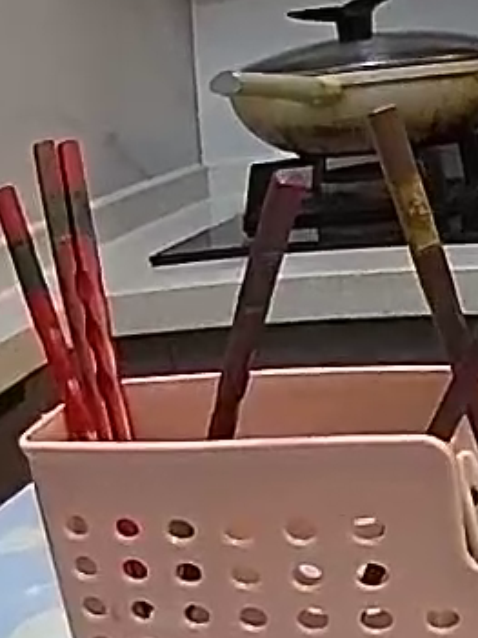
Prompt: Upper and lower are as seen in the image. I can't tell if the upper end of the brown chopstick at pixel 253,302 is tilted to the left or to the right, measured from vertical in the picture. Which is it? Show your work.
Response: Ends: upper 292,166; lower 219,440
Result: To the right

